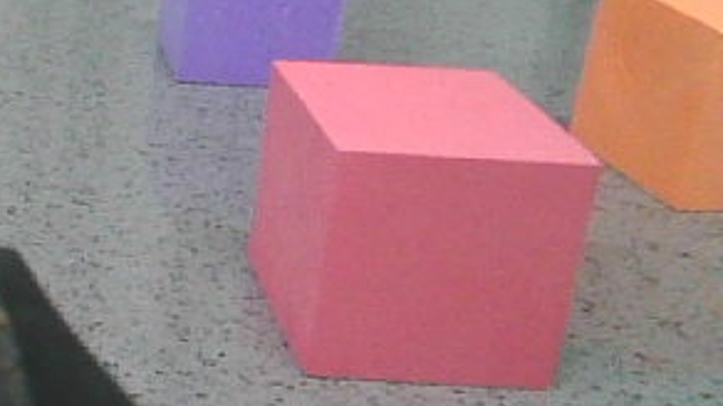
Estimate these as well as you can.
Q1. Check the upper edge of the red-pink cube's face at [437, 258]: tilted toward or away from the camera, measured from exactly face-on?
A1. Toward the camera

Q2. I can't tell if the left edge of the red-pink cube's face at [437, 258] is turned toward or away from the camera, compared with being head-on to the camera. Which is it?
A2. Toward the camera

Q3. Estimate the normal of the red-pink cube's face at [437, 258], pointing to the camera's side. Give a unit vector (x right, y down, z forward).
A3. [0.26, 0.44, -0.86]

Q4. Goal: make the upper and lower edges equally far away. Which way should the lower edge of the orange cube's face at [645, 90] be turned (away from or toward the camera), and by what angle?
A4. Turn it 3 degrees toward the camera

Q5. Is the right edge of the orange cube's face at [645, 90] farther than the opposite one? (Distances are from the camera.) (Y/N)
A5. N

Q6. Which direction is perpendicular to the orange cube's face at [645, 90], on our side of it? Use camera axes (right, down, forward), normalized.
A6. [-0.91, 0.05, -0.42]

